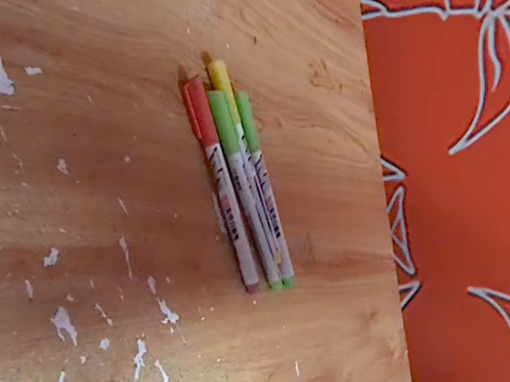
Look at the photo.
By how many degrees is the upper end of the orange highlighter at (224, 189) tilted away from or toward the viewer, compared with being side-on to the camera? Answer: toward by 6°
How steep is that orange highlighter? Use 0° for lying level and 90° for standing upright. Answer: 0°
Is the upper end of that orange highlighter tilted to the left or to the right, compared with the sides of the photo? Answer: left
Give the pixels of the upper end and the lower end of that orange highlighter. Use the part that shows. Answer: (191, 79) and (255, 293)
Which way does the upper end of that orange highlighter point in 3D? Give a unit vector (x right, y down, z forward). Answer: [-0.30, -0.95, -0.12]
